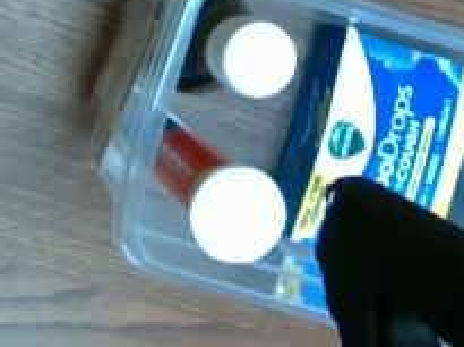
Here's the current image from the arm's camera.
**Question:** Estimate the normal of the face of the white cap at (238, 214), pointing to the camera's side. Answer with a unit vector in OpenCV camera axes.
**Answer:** (0.33, 0.34, -0.88)

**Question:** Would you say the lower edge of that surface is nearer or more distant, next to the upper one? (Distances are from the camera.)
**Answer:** More distant

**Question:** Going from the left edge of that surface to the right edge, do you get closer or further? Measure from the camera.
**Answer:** Further

